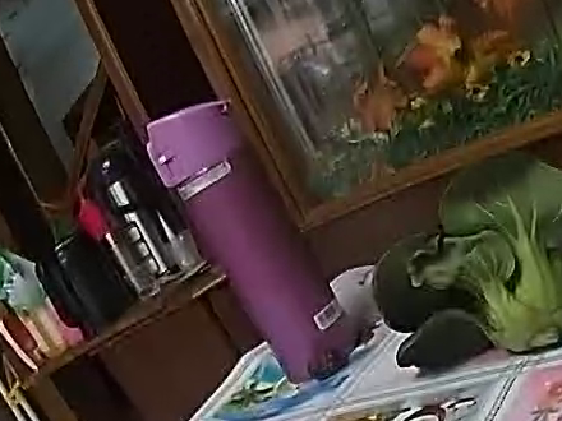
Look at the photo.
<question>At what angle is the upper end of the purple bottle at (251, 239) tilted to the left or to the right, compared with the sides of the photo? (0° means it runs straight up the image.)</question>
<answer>Left by 32°</answer>
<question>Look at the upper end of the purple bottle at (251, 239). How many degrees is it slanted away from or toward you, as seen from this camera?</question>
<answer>Toward by 6°</answer>
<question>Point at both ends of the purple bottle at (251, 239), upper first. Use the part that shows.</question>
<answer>(171, 108) and (335, 370)</answer>
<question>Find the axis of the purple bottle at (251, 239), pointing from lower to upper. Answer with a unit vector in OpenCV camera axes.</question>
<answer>(-0.53, -0.84, -0.08)</answer>
